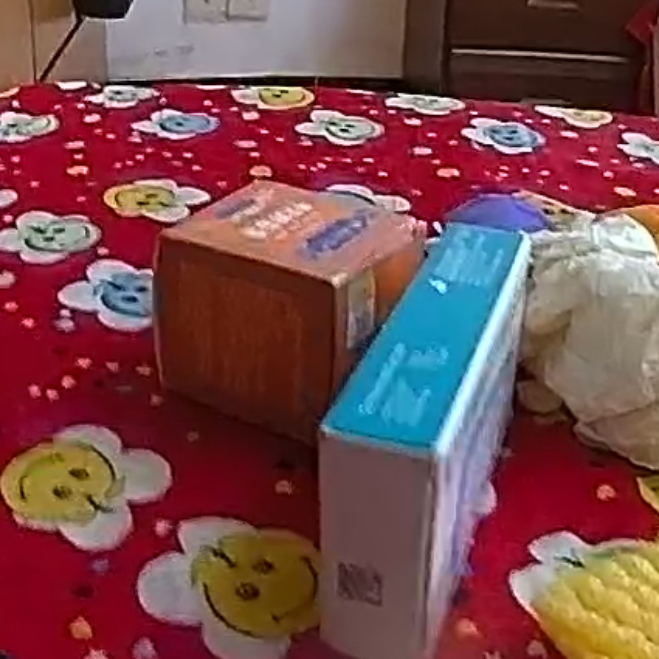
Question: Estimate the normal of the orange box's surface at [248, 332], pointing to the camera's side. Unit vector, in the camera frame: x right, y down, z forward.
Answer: (-0.47, 0.40, -0.79)

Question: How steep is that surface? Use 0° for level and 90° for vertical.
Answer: 88 degrees

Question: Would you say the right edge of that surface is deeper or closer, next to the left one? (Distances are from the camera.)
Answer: closer

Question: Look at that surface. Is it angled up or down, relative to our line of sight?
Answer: down

